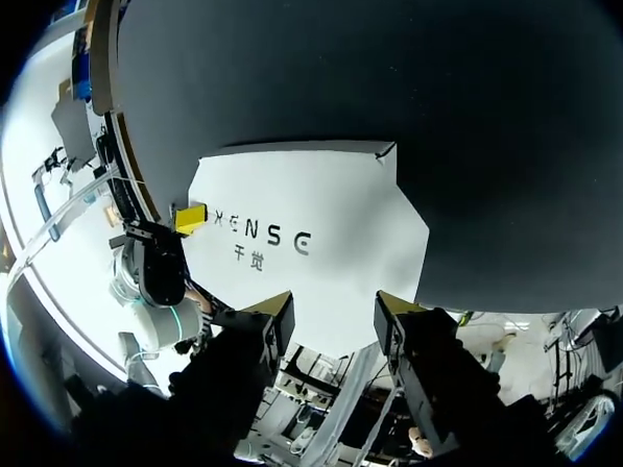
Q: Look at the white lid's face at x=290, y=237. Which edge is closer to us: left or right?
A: The right edge
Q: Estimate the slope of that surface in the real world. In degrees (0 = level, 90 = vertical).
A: 34 degrees
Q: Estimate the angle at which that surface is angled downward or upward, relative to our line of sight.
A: 3 degrees downward
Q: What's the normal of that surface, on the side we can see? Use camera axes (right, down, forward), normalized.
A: x=-0.52, y=0.03, z=-0.85
